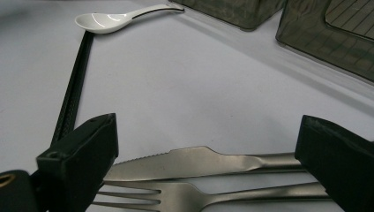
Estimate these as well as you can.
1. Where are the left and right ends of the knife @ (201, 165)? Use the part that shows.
(105, 168) and (302, 160)
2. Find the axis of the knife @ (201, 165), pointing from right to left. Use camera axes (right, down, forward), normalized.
x=-0.99, y=0.08, z=0.12
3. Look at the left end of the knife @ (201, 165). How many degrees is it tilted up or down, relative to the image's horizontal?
2 degrees down
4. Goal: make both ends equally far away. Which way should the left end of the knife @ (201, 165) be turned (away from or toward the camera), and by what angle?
turn it 5 degrees toward the camera
